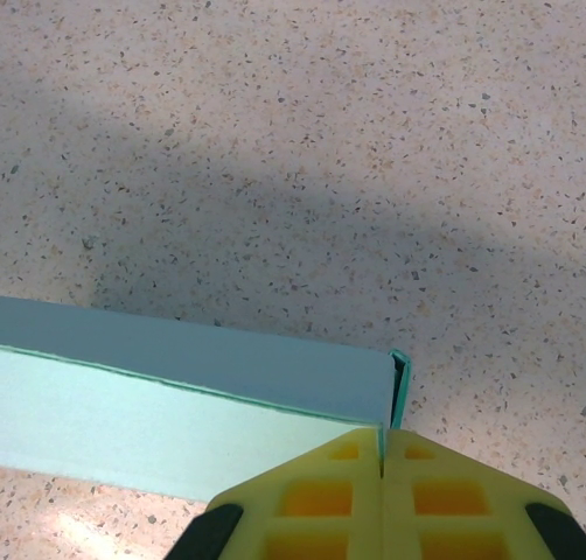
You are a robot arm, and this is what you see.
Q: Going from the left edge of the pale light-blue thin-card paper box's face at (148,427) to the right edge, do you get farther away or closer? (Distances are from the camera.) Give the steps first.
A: Normal (right, down, forward): (-0.32, 0.34, -0.88)
Result: Closer.
